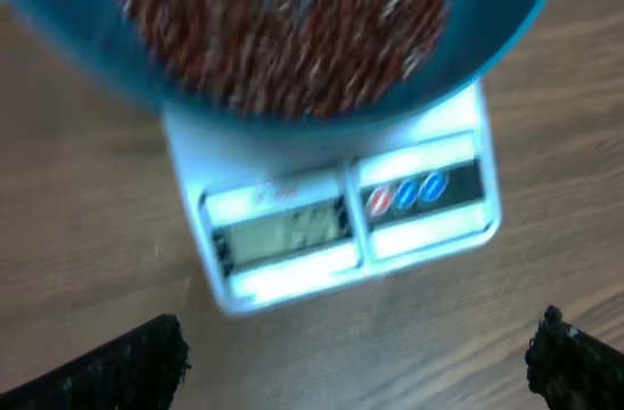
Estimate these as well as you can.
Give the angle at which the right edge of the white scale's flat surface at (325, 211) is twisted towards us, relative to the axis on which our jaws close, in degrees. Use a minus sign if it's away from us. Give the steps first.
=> Normal (right, down, forward): (0.04, 0.15, -0.99)
Line between the fingertips: (0.99, 0.01, -0.14)
Result: -10
